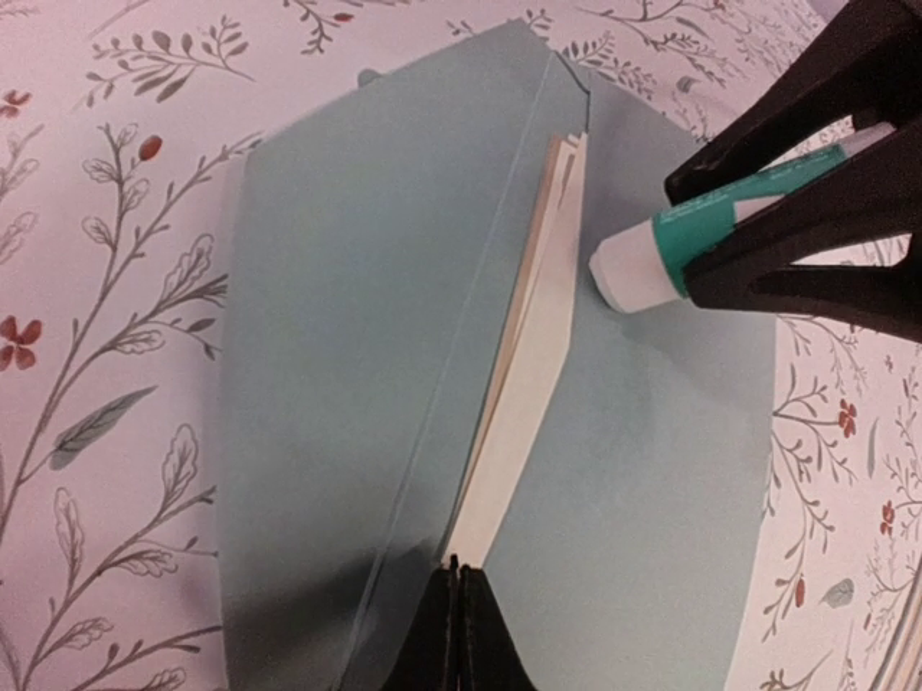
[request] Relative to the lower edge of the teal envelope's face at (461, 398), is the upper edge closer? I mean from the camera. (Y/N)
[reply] N
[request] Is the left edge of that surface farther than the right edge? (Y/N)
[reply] N
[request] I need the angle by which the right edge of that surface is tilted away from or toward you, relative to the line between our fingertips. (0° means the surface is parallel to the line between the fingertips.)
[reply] Away by 19 degrees.
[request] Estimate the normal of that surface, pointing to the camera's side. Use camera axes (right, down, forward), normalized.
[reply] (0.32, -0.26, -0.91)
